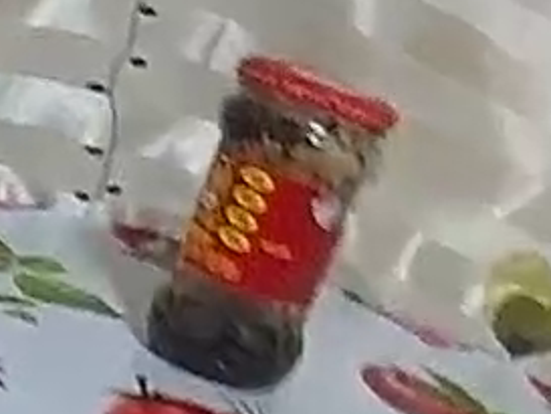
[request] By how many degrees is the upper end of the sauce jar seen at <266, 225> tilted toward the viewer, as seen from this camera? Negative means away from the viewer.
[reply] 13
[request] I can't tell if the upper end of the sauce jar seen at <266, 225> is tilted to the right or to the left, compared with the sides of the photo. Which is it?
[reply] Right.
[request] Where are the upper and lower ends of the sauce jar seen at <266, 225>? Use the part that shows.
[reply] <316, 72> and <216, 381>
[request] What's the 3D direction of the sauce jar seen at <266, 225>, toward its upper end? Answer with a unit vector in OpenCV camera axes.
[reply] (0.30, -0.93, -0.20)
